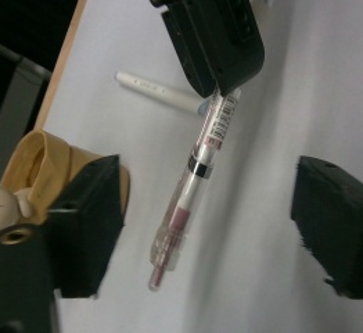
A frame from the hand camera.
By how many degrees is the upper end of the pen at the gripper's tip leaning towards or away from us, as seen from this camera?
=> towards by 5 degrees
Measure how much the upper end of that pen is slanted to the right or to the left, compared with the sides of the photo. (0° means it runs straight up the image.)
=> right by 22 degrees
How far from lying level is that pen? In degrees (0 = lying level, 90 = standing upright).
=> 4 degrees
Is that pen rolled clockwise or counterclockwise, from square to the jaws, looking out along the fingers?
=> CW
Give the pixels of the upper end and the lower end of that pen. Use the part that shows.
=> 231,86 and 148,288
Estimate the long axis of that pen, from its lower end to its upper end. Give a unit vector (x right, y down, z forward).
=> (0.38, -0.92, -0.02)
